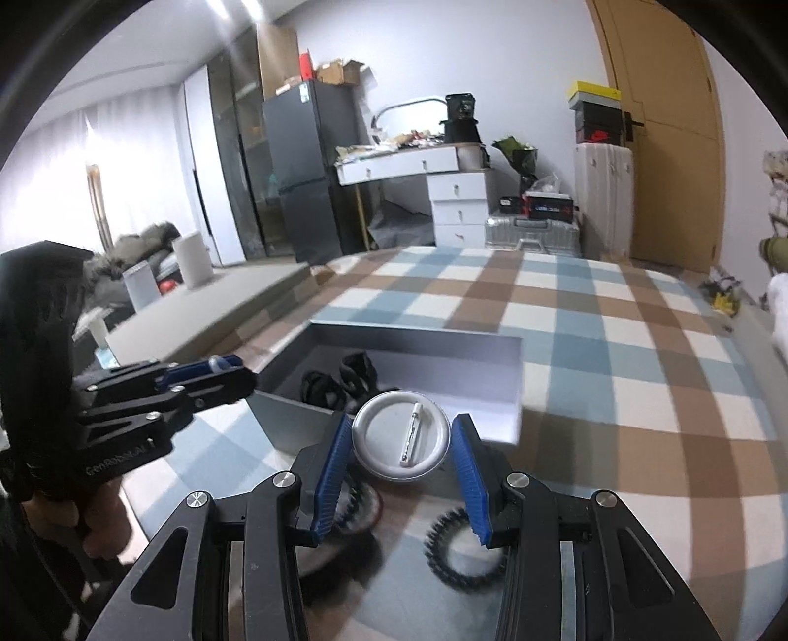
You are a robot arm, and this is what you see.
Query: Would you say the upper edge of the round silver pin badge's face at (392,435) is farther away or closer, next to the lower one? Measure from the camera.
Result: Farther away
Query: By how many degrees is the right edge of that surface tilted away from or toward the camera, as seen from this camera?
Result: 4 degrees toward the camera
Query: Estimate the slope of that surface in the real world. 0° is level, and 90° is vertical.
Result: 19 degrees
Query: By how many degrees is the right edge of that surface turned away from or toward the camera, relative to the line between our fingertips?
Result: 3 degrees toward the camera
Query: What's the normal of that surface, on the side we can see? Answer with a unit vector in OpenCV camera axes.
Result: (-0.06, -0.68, -0.73)
